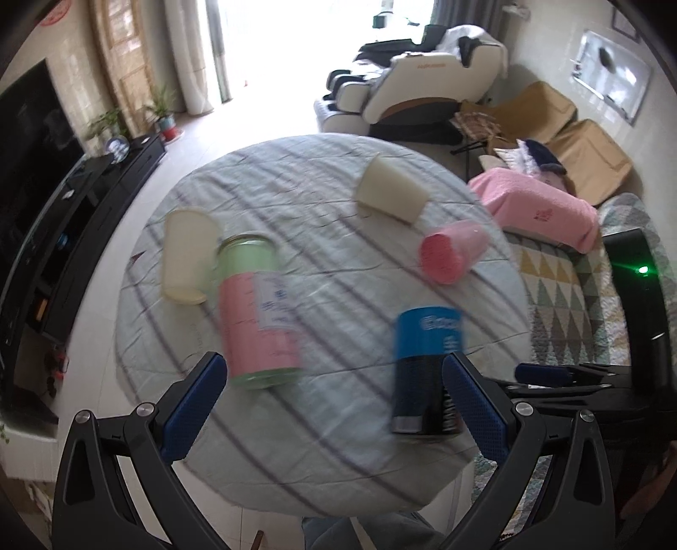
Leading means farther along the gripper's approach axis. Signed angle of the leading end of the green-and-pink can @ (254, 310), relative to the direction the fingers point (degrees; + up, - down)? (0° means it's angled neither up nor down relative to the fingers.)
44
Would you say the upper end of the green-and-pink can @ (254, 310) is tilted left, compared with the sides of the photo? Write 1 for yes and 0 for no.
1
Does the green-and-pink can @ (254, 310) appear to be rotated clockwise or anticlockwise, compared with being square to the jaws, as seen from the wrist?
anticlockwise
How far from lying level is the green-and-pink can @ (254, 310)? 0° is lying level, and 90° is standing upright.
1 degree
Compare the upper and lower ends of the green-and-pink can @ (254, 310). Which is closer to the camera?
lower
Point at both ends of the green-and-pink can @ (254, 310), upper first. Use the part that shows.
(245, 233) and (268, 387)
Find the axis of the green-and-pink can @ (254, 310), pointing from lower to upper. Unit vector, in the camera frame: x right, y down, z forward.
[-0.28, -0.83, 0.49]
